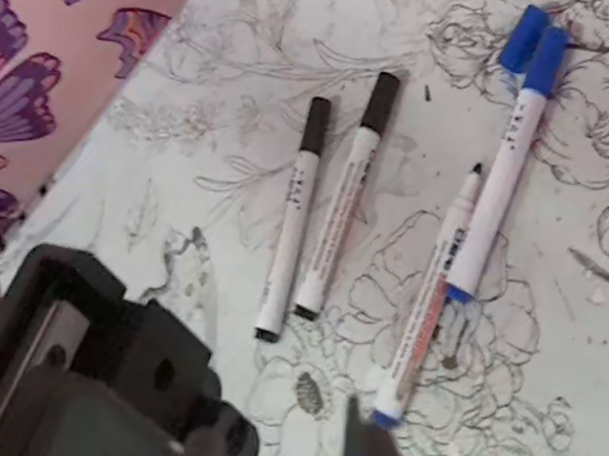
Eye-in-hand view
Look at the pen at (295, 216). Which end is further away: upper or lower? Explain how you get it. Ends: upper (321, 97); lower (267, 341)
Axis, lower to upper (right, down, forward): [0.23, -0.95, 0.22]
Result: Upper.
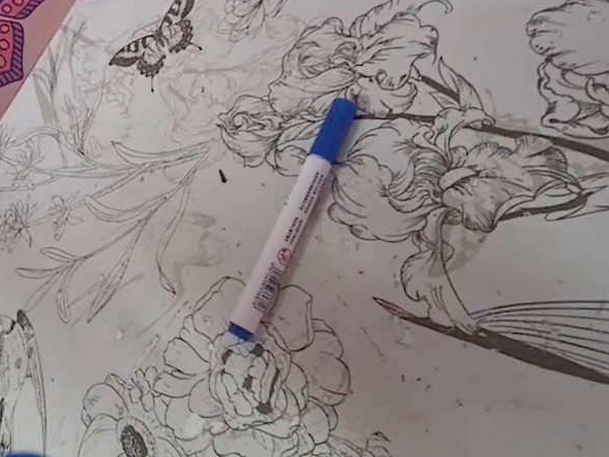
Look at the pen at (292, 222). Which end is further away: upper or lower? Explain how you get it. Ends: upper (348, 100); lower (238, 340)
Axis, lower to upper (right, down, forward): [0.41, -0.89, 0.18]
Result: Upper.
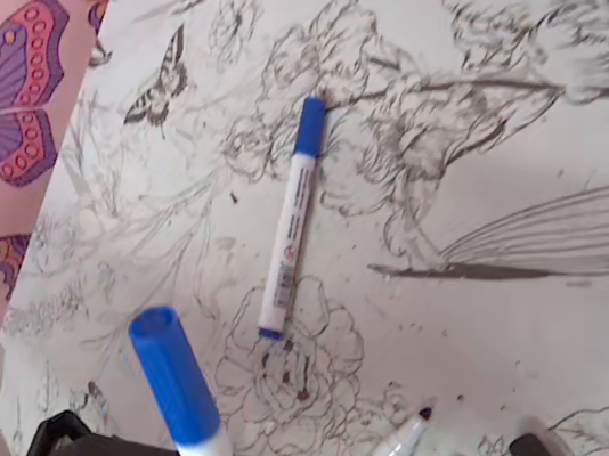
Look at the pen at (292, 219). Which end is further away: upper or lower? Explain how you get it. Ends: upper (317, 98); lower (268, 339)
Axis, lower to upper (right, down, forward): [0.20, -0.97, 0.16]
Result: Upper.
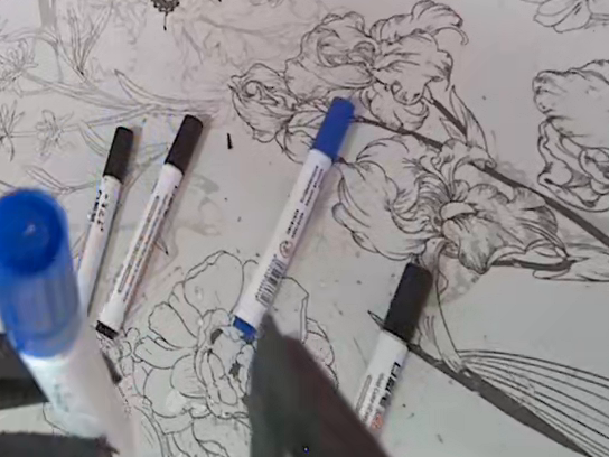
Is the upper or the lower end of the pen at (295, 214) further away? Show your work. Ends: lower (242, 335); upper (347, 99)
Axis, upper to lower (right, down, forward): [-0.45, 0.88, -0.18]
Result: Upper.
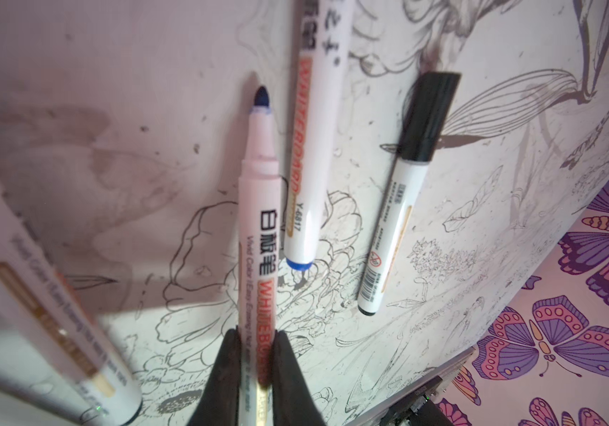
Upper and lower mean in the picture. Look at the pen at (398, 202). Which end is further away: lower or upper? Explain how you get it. Ends: upper (439, 72); lower (363, 313)
Axis, lower to upper (right, down, forward): [0.10, -0.85, -0.51]
Result: Lower.
